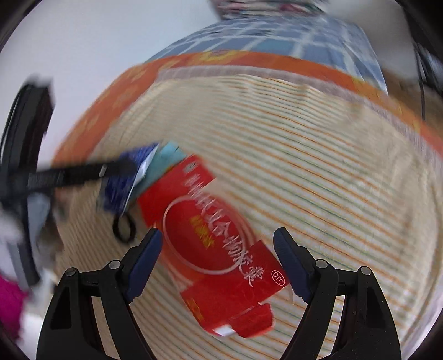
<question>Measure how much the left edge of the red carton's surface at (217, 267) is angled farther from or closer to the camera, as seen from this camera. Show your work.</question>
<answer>Normal (right, down, forward): x=-0.21, y=-0.35, z=-0.91
Result: 14° farther from the camera</answer>
